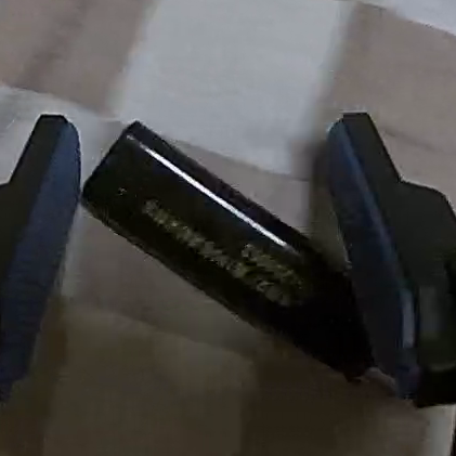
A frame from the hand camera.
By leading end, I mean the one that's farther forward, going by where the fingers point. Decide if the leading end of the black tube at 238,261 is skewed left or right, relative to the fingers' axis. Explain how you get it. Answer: Ends: left 101,157; right 380,356
Axis, right to left (right, down, forward): x=-0.80, y=-0.60, z=-0.02
Fingers: x=-0.05, y=-0.62, z=0.79
Result: Left
